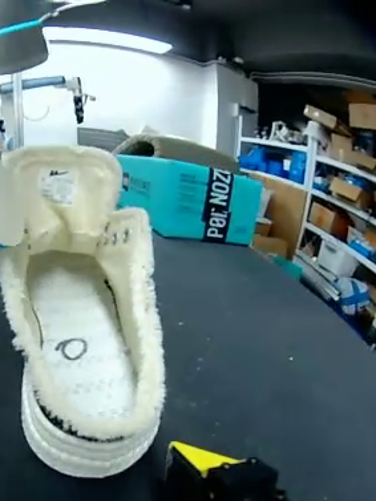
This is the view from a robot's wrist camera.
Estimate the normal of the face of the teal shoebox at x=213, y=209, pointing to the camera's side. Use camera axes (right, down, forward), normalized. x=0.47, y=0.37, z=-0.80
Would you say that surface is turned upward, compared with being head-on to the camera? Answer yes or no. no
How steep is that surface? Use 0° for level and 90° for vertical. 89 degrees
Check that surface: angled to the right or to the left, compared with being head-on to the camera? to the right
